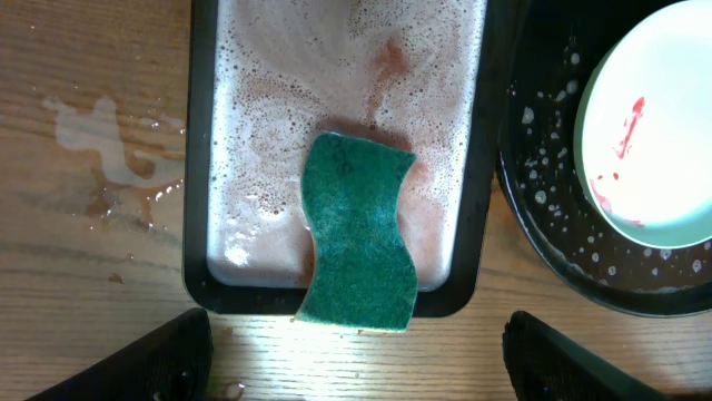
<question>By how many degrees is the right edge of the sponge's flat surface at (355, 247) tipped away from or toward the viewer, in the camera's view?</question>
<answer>Away from the viewer by 4°</answer>
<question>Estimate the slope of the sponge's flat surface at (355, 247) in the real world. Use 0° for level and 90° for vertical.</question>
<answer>12°</answer>
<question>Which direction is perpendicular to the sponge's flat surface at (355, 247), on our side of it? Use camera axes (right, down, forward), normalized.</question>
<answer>x=0.07, y=0.00, z=-1.00</answer>
